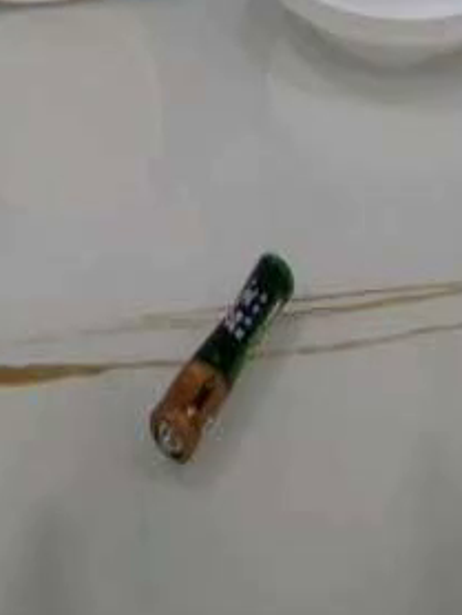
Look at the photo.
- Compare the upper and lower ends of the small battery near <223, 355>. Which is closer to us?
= Lower.
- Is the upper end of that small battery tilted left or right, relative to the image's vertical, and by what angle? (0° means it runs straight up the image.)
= Right by 33 degrees.
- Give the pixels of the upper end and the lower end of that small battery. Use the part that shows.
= <284, 261> and <160, 449>
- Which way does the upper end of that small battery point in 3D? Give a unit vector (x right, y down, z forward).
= [0.56, -0.62, 0.56]
